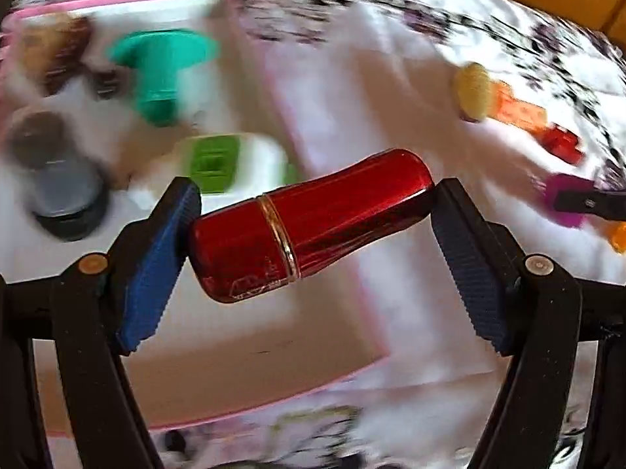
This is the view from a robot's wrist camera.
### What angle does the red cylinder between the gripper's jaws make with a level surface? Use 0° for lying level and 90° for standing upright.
8°

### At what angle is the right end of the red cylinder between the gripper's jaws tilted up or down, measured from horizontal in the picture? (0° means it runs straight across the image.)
23° up

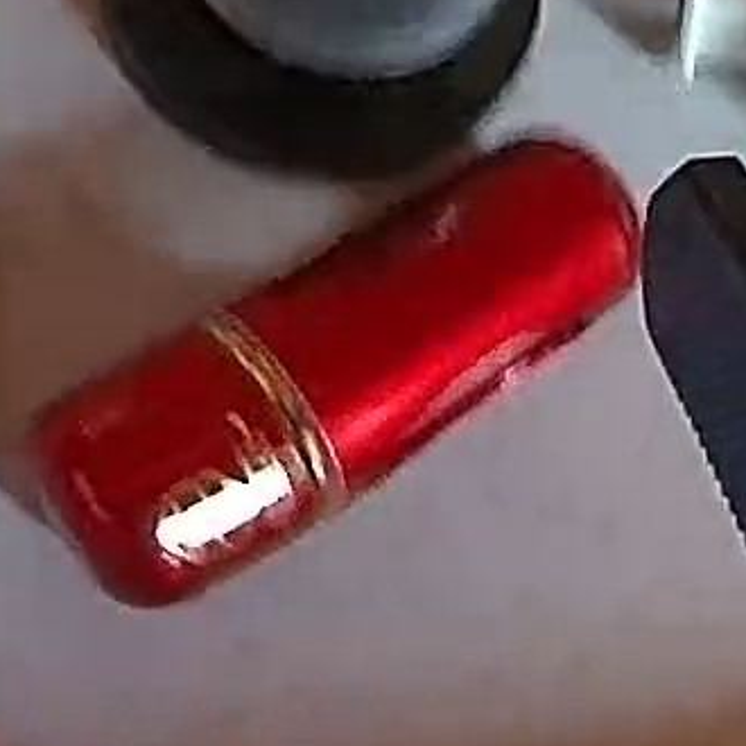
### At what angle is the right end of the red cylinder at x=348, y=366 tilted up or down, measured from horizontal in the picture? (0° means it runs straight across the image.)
34° up

